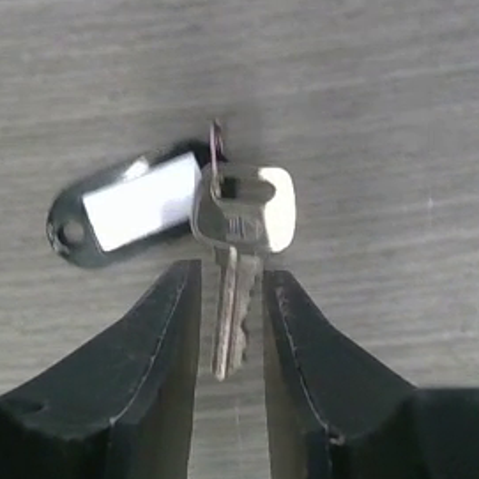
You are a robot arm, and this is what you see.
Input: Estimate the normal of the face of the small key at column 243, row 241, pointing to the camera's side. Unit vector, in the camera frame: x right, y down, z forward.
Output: (-0.06, 0.13, -0.99)
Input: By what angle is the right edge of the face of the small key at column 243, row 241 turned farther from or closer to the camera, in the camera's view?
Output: 3 degrees closer
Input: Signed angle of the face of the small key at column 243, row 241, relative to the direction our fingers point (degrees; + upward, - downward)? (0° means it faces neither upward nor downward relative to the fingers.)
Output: 45
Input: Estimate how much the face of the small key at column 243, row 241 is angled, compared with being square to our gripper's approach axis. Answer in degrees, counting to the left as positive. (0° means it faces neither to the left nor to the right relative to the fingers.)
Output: 5
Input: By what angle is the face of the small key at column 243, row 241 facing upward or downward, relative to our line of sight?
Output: 8 degrees down
